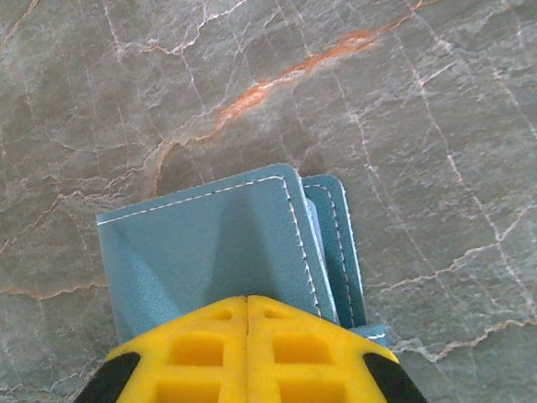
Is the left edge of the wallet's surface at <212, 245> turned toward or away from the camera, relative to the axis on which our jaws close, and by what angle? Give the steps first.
Normal (right, down, forward): [-0.34, 0.09, -0.93]
Line between the fingertips: [1.00, 0.00, 0.05]
Result: away from the camera by 23°
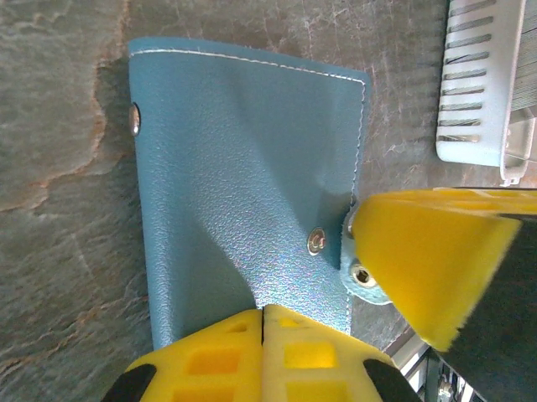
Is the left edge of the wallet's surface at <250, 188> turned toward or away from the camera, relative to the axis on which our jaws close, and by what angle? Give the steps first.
Normal (right, down, forward): [0.65, 0.16, -0.75]
Line between the fingertips: [1.00, -0.02, -0.01]
Result: toward the camera by 41°
